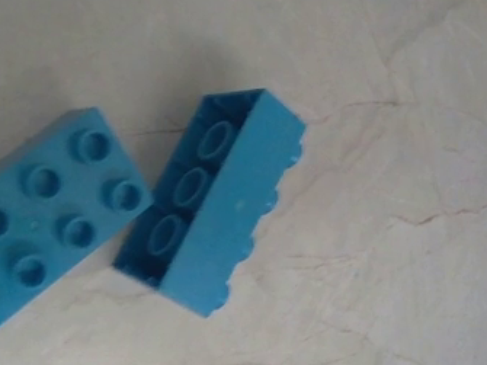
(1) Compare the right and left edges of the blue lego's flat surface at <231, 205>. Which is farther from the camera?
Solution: the right edge
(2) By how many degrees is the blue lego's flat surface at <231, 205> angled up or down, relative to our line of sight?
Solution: down by 7 degrees
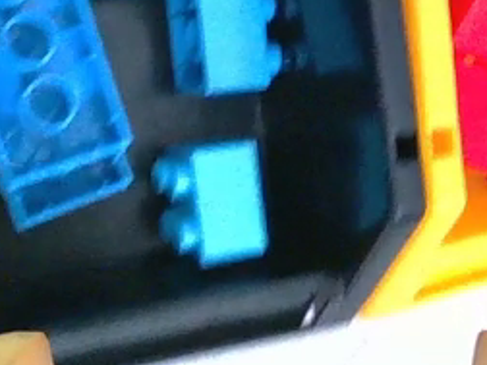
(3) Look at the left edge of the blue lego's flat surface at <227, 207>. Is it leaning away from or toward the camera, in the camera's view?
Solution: toward the camera
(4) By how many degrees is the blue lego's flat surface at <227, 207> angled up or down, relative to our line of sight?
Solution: down by 6 degrees
